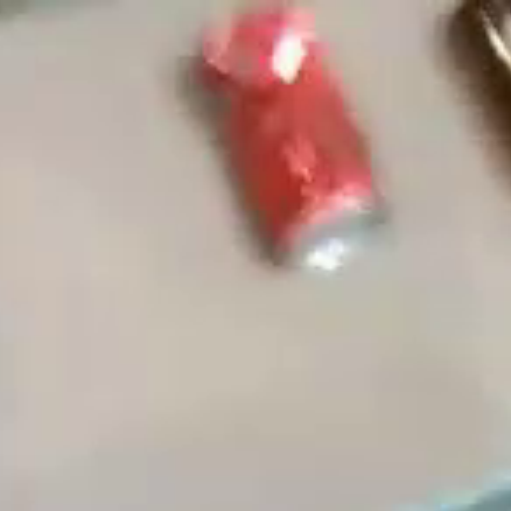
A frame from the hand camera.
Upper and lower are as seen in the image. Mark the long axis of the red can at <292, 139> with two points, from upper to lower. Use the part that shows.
<247, 12> and <337, 266>

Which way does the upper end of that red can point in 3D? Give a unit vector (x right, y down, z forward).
(-0.32, -0.90, 0.30)

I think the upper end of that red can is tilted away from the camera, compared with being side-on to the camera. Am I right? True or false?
true

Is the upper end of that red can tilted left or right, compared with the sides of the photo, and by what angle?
19 deg left

